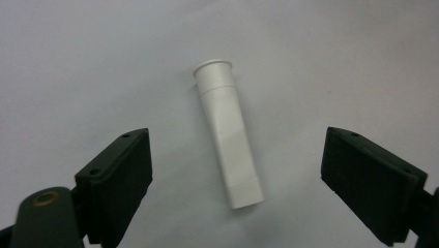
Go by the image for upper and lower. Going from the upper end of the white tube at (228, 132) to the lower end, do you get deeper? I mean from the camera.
no
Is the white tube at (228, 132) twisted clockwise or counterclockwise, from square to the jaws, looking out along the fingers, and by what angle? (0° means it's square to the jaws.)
counterclockwise by 16 degrees
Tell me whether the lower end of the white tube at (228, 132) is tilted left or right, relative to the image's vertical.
right
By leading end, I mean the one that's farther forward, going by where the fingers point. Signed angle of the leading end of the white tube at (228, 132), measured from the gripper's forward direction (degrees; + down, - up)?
-61
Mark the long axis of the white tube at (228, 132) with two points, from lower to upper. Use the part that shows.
(248, 205) and (210, 60)
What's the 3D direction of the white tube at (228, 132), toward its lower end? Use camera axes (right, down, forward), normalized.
(0.24, 0.95, -0.19)
